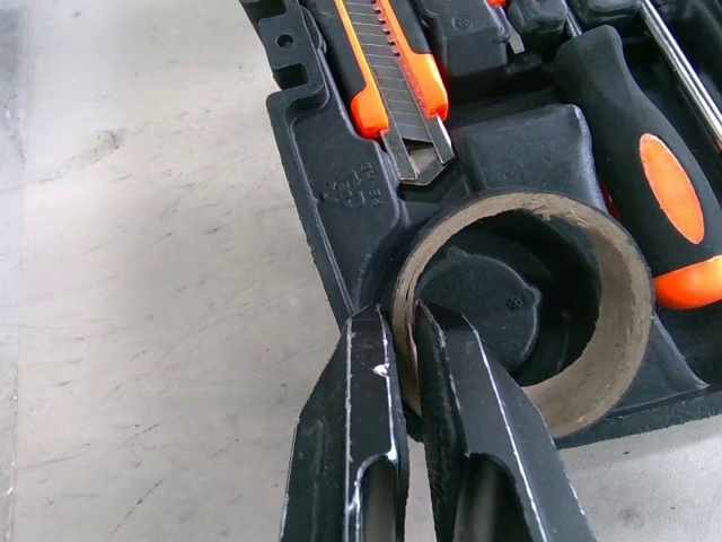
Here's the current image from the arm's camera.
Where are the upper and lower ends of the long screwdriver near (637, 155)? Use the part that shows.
(562, 12) and (714, 303)

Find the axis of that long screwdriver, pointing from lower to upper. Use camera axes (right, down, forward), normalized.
[-0.27, -0.92, 0.27]

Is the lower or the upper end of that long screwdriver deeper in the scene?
The upper end.

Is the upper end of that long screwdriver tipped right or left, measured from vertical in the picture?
Left.

